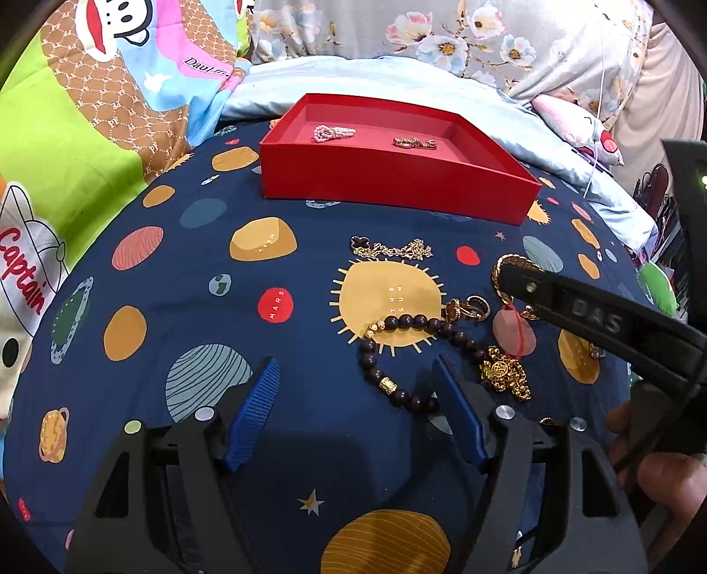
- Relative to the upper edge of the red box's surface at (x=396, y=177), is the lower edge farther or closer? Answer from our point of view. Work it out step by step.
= Normal (right, down, forward): (0.00, 0.78, -0.62)
Result: farther
